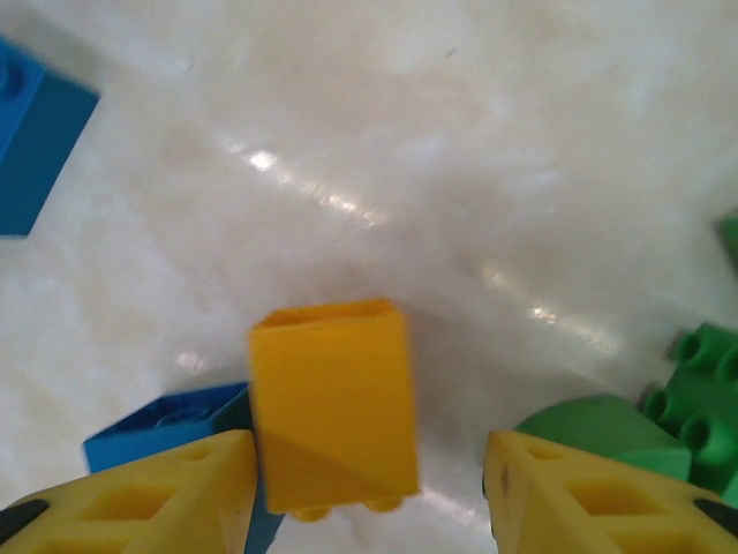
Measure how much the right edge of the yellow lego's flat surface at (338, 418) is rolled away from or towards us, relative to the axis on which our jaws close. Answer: towards us by 1 deg
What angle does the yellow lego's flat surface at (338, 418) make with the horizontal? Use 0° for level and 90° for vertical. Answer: 6 deg
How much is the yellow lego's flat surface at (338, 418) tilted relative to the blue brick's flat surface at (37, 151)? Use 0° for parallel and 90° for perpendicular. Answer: 82 deg
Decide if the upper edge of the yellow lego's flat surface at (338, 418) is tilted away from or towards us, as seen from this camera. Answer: towards us
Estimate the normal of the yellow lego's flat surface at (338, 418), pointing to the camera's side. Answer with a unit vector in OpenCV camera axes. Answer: [-0.01, 0.08, -1.00]
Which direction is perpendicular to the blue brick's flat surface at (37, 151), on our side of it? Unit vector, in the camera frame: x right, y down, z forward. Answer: [0.84, 0.54, -0.10]
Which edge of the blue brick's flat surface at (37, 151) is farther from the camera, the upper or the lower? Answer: the lower edge
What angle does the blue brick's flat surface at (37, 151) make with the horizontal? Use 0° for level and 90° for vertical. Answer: 88 deg
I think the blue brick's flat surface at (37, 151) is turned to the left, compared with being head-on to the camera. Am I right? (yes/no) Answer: no
